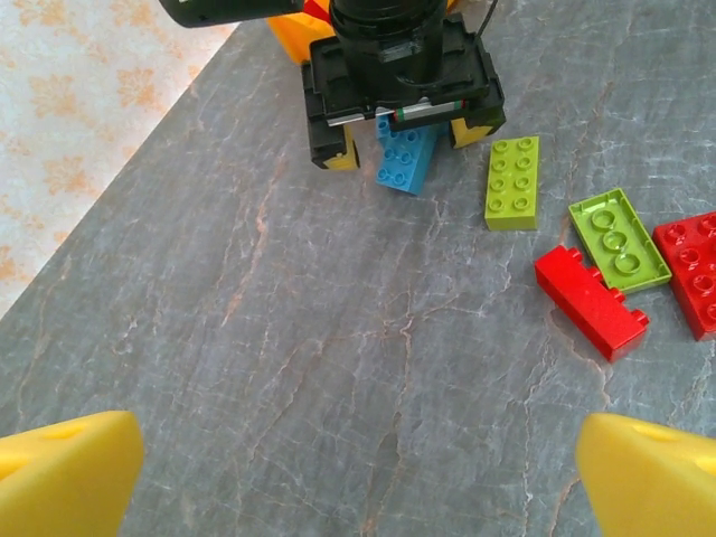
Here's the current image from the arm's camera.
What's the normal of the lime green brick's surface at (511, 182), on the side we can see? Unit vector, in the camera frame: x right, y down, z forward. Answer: [-0.43, -0.39, -0.81]
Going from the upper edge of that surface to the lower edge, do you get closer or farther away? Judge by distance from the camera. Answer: Closer.
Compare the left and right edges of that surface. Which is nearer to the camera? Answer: The right edge.
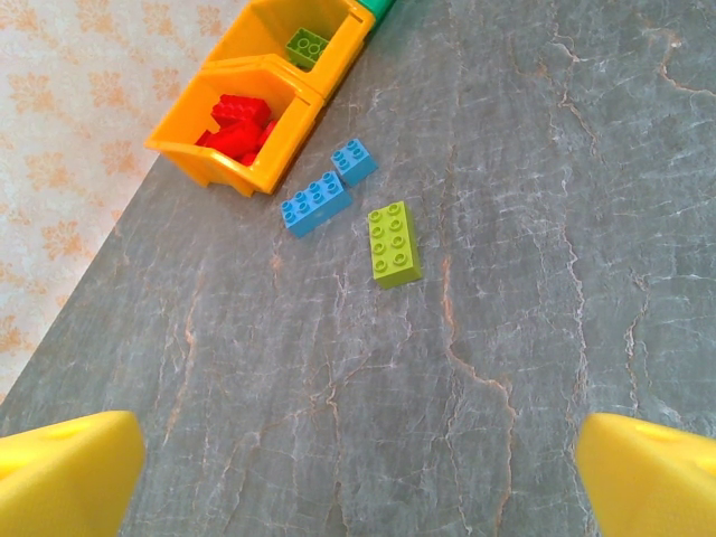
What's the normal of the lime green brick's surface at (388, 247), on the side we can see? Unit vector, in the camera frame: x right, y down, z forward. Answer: [-0.51, -0.45, -0.74]
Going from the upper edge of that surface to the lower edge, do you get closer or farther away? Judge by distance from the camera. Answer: Closer.
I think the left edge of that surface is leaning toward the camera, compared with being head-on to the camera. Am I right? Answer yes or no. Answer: No.
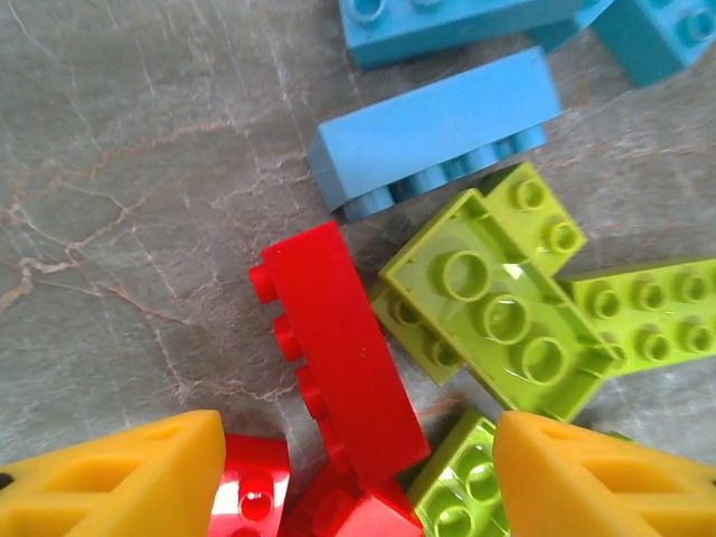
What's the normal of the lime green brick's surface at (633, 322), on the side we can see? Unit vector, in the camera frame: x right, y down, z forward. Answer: [0.22, 0.00, -0.98]
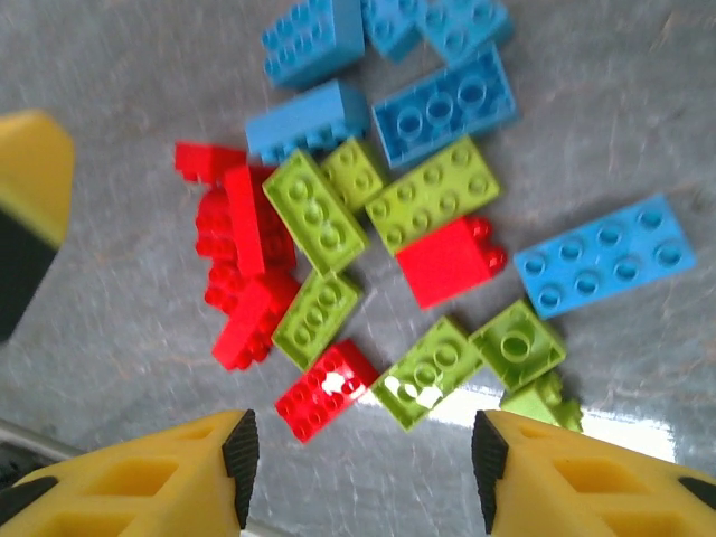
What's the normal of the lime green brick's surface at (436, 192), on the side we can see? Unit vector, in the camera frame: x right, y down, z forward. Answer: [-0.46, 0.13, -0.88]
